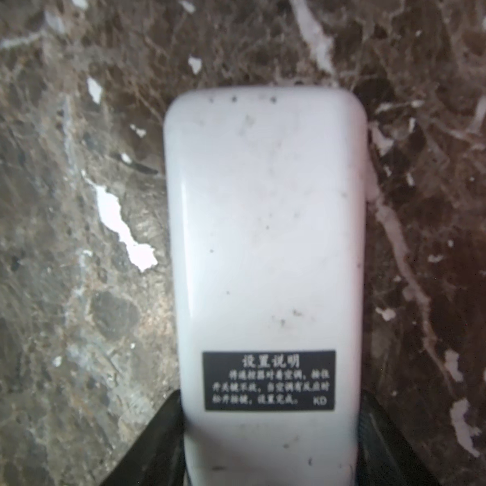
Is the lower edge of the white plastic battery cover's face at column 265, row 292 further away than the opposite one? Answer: yes
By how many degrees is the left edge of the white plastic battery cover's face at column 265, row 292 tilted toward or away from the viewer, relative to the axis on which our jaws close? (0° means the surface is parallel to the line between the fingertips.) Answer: 1° away
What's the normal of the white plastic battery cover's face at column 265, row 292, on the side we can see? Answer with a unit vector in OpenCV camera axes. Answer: [-0.10, 0.10, -0.99]
